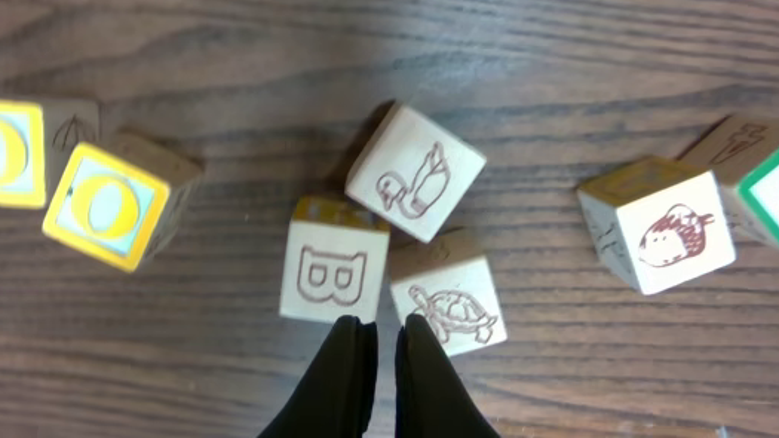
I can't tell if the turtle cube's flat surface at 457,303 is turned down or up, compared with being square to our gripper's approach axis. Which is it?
up
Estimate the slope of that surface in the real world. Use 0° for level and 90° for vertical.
2°
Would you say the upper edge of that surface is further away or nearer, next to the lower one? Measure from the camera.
nearer
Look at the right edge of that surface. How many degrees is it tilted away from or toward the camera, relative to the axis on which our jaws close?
away from the camera by 2°
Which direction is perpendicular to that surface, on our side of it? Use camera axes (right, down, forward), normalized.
[0.07, 0.30, -0.95]
